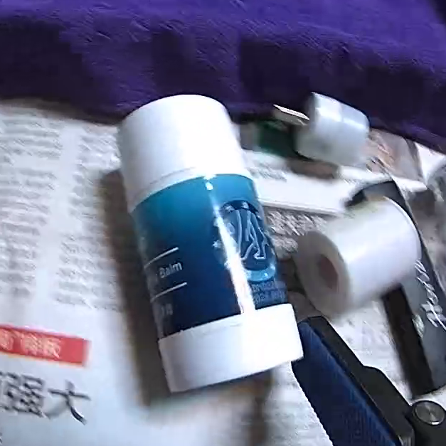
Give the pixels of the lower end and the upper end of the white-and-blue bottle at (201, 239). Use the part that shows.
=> (230, 382) and (166, 98)
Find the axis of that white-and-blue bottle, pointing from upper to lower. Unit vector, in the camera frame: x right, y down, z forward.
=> x=0.24, y=0.95, z=-0.21
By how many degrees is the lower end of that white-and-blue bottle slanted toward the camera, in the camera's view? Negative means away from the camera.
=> 12
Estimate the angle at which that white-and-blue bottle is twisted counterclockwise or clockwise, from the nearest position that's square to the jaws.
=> Counterclockwise by 12 degrees.
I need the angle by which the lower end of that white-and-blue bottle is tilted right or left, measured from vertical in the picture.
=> Right by 13 degrees.
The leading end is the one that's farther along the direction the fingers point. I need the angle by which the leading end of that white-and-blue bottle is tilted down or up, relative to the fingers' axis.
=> Up by 56 degrees.
